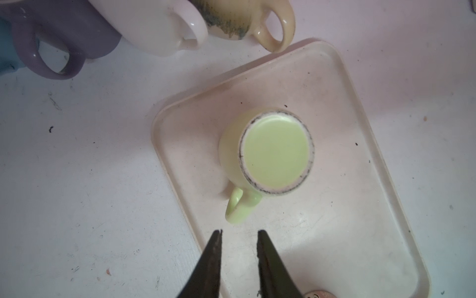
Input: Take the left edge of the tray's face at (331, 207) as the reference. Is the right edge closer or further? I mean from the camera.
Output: further
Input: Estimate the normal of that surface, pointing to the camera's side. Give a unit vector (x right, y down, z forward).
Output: [0.11, 0.00, -0.99]
